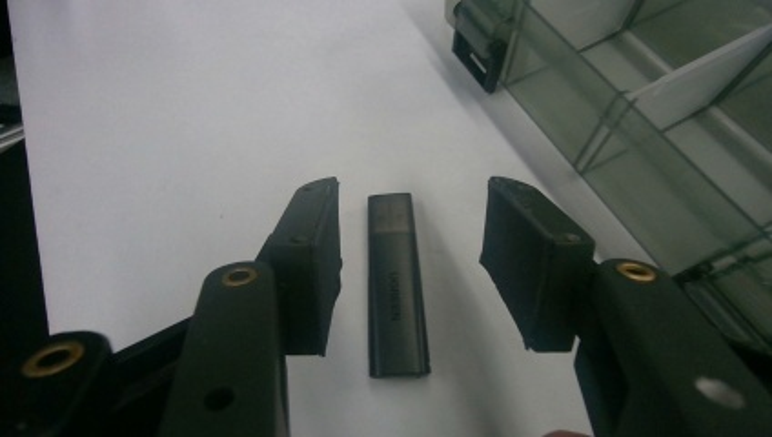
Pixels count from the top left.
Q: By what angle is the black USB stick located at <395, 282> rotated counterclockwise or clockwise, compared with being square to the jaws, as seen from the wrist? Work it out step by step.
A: Ends: upper <391, 194>; lower <399, 376>
Axis, lower to upper (right, down, forward): (-0.03, -0.90, 0.43)
Fingers: (-0.01, -0.31, 0.95)
Result: 3 degrees CCW
